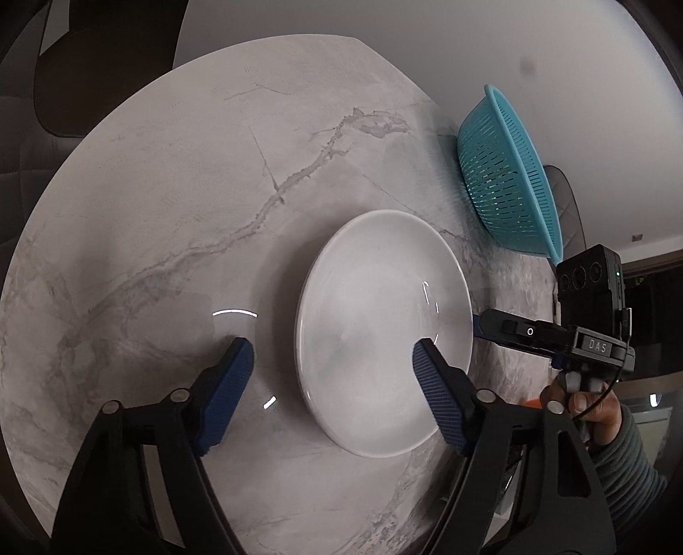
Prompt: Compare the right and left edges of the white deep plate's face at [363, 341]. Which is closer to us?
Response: left

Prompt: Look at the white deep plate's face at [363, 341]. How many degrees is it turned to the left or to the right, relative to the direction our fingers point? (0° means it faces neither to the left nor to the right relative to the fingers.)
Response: 35 degrees right

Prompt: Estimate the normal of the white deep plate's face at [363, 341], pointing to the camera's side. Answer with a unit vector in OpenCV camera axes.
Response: x=0.57, y=-0.13, z=-0.81

